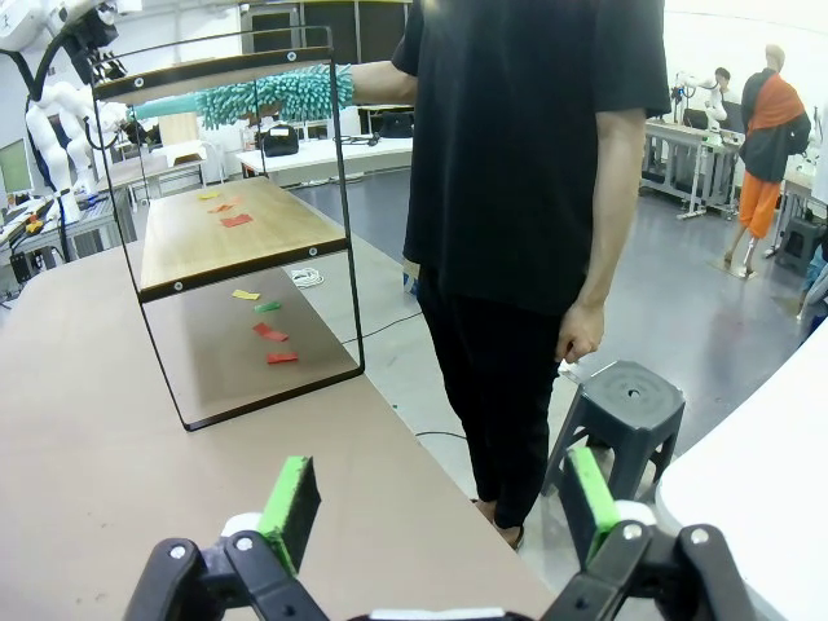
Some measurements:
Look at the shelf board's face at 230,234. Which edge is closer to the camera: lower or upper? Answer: lower
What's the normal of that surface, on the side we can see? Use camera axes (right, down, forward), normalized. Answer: (-0.03, -0.88, -0.48)
